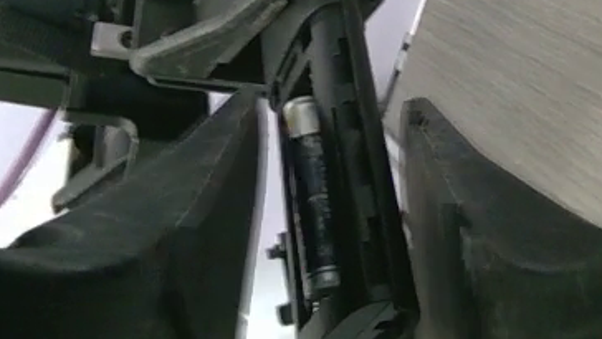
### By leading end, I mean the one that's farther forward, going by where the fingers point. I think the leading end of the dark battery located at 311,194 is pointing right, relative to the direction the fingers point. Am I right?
no

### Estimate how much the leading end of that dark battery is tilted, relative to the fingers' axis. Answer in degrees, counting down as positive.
-3

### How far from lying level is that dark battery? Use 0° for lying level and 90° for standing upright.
3 deg

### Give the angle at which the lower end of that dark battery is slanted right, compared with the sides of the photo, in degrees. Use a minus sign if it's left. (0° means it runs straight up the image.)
7

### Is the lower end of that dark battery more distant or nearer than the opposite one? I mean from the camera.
nearer

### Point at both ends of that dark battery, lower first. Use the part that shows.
324,297 and 300,97

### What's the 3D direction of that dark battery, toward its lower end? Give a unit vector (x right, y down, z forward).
(0.11, 0.89, -0.43)

